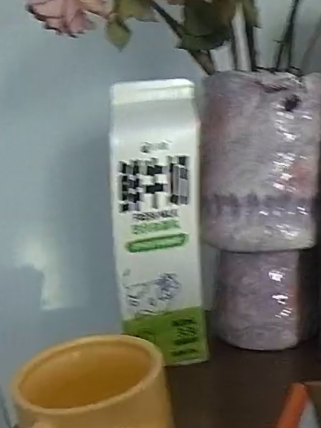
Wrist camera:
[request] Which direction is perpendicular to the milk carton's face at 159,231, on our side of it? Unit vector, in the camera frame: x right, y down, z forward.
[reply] x=0.12, y=0.15, z=-0.98
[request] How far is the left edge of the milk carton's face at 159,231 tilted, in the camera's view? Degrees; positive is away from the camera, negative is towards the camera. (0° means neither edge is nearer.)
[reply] -7
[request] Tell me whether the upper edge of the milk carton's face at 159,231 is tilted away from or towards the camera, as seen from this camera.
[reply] Towards.
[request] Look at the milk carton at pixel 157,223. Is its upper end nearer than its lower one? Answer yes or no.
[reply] Yes.
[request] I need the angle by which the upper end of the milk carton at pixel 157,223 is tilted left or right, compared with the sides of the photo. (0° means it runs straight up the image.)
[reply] Left by 3 deg.
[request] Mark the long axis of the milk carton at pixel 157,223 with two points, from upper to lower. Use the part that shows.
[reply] 157,79 and 171,367
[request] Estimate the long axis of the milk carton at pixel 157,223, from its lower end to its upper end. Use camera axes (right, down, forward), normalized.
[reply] x=-0.08, y=-0.99, z=-0.14
